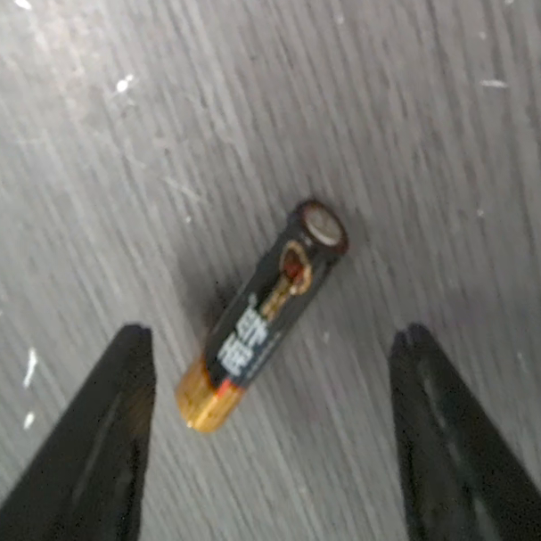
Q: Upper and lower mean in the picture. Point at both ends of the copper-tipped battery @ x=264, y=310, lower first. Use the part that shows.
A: x=186, y=422 and x=332, y=212
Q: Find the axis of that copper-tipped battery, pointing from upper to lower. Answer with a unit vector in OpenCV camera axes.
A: x=-0.51, y=0.65, z=0.57
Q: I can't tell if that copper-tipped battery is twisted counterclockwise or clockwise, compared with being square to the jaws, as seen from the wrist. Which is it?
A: Clockwise.
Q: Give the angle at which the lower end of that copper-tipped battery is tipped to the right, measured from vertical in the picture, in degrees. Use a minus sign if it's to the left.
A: -35
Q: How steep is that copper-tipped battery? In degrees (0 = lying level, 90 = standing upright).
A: 3°.
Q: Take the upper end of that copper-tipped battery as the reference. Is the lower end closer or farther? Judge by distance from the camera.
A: Farther.
